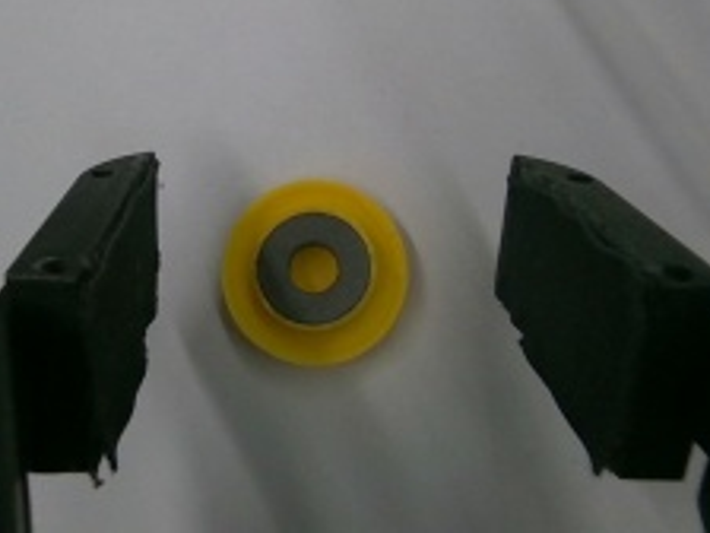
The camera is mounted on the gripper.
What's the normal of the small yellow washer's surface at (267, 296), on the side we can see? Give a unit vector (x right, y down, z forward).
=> x=0.04, y=-0.17, z=-0.99
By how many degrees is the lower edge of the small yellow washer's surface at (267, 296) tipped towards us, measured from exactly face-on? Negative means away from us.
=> 7
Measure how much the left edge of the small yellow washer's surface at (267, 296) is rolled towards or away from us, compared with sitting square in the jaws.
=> 5 deg away from us
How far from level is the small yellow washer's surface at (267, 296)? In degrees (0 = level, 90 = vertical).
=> 2 deg
